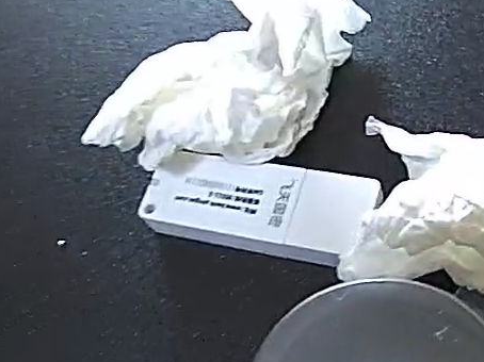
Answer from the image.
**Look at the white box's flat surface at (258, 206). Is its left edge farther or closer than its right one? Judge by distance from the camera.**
Farther

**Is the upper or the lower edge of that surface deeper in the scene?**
The upper edge

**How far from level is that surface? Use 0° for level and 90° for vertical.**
2 degrees

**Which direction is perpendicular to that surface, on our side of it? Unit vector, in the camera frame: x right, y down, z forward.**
(-0.33, -0.45, -0.83)

